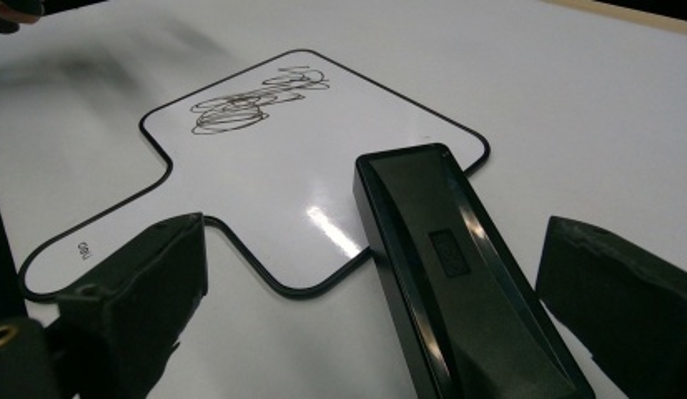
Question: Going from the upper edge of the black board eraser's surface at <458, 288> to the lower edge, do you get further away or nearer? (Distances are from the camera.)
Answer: Nearer

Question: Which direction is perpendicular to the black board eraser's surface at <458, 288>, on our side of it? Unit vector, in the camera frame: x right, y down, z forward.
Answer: (-0.04, -0.64, -0.77)

